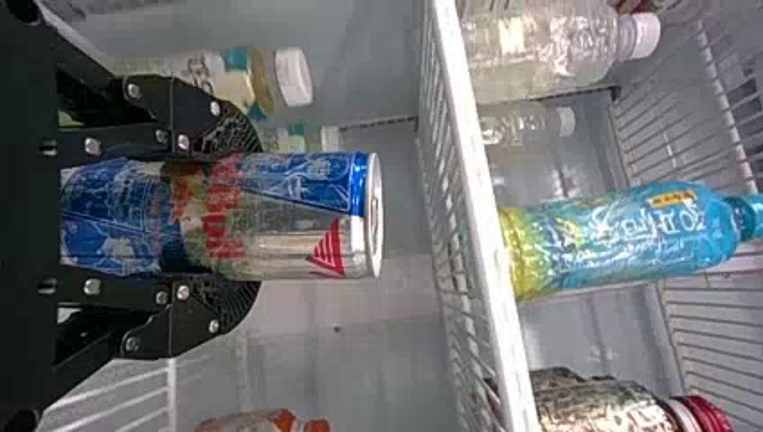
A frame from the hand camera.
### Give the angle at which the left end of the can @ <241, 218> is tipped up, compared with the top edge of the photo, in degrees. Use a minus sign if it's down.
0

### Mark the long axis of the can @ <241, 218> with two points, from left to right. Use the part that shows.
<59, 217> and <382, 219>

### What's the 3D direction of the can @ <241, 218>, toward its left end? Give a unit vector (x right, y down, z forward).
x=-1.00, y=0.00, z=0.06

